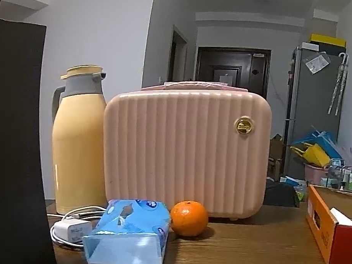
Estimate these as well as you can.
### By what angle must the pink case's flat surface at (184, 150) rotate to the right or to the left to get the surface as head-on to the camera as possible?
turn it to the right by 10°

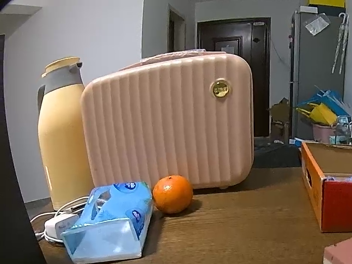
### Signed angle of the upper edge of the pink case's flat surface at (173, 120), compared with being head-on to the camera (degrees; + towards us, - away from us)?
7

